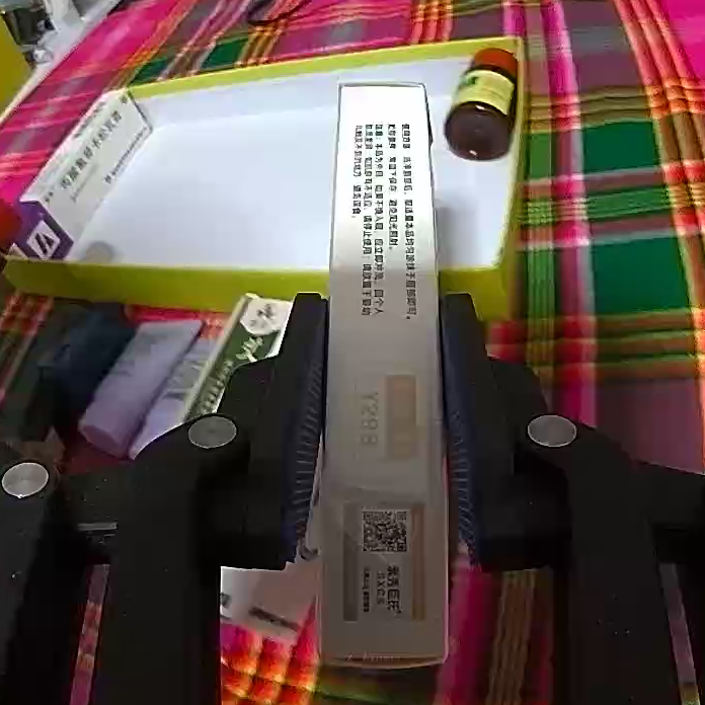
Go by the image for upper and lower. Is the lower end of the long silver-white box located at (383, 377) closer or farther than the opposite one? Closer
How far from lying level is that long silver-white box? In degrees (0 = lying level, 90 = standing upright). 12°
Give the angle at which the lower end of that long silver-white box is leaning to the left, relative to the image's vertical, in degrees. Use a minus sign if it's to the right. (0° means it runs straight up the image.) 0
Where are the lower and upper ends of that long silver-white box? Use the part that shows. (385, 667) and (382, 82)
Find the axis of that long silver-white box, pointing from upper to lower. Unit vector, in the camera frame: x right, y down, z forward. [-0.02, 0.94, -0.35]
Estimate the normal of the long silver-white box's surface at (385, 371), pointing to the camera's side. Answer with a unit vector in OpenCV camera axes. [-0.14, -0.34, -0.93]
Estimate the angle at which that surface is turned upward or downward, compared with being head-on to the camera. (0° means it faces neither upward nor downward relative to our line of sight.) 18° upward
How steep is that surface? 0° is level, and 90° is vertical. 16°
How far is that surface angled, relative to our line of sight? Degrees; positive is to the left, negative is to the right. 6
